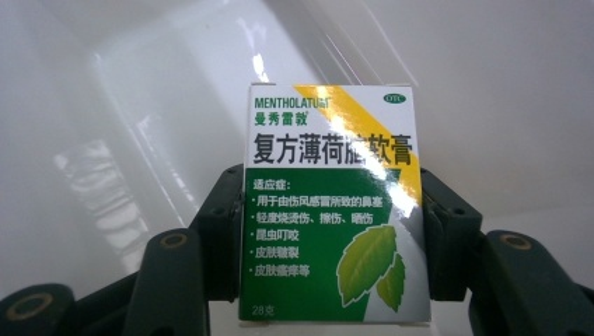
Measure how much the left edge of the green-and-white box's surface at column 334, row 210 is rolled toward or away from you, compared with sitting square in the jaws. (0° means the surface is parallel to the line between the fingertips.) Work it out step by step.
Normal (right, down, forward): [0.01, -0.24, -0.97]
Line between the fingertips: [1.00, 0.01, 0.01]
Result: 0°
